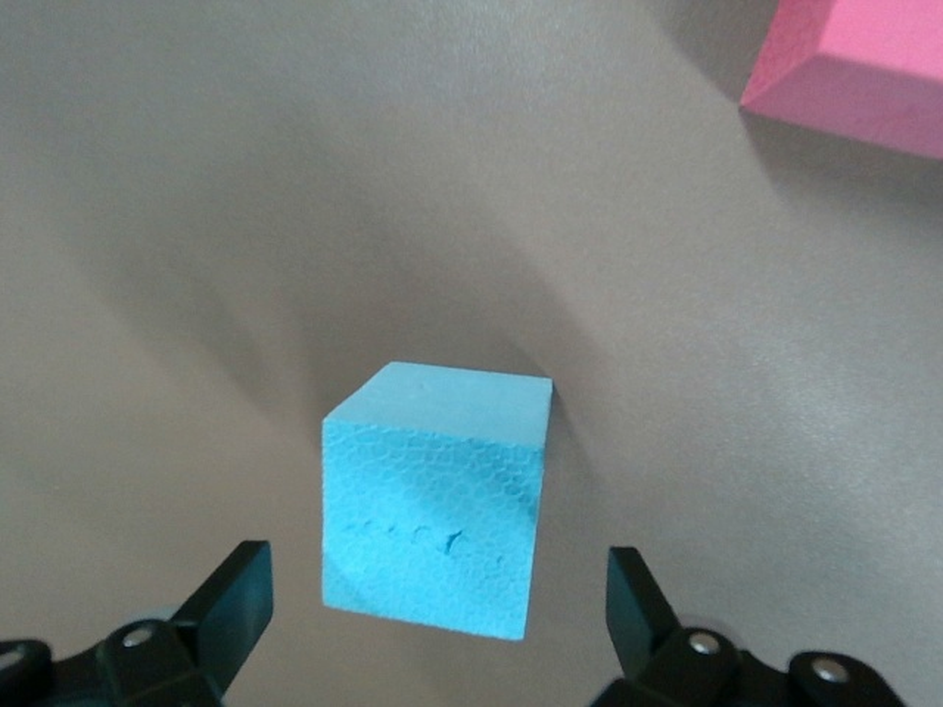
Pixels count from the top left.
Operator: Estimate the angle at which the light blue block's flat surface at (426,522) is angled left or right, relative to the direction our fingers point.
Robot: 10 degrees left.
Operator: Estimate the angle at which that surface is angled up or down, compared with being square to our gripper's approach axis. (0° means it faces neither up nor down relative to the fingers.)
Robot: 8 degrees down.
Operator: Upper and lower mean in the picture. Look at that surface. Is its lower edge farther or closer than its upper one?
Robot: Farther.
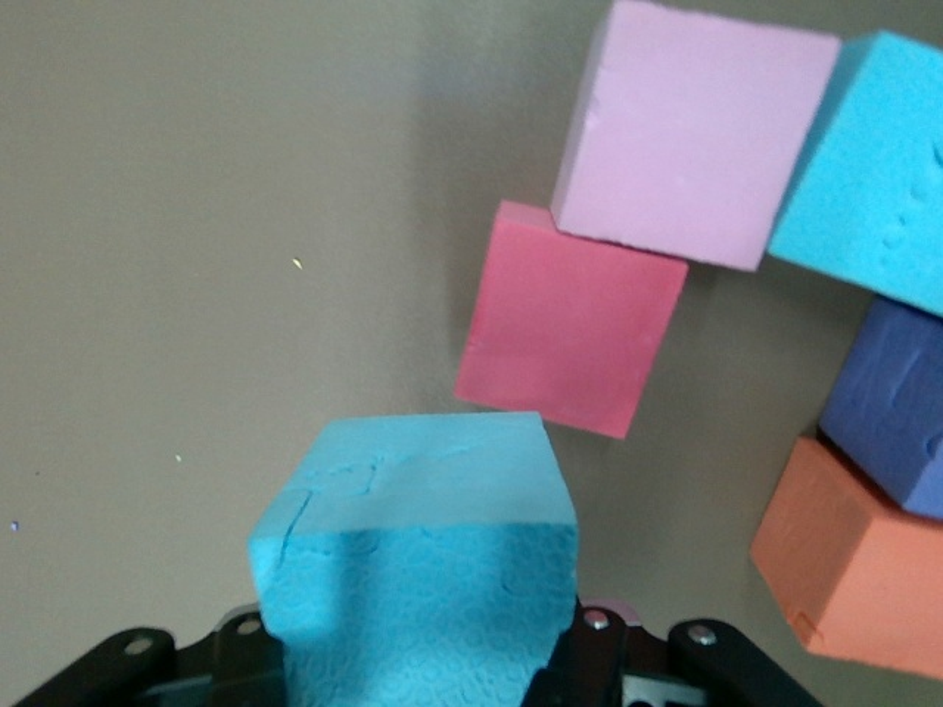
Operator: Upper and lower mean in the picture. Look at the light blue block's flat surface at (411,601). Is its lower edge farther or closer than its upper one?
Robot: Farther.
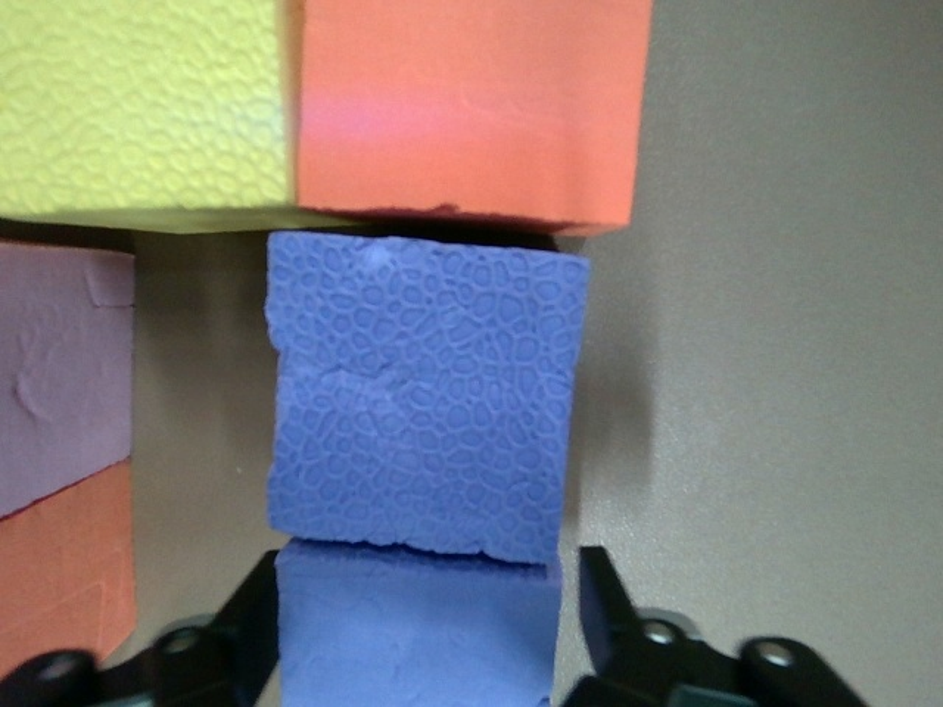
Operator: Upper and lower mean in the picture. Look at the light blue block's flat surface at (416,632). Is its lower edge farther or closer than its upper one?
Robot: Farther.
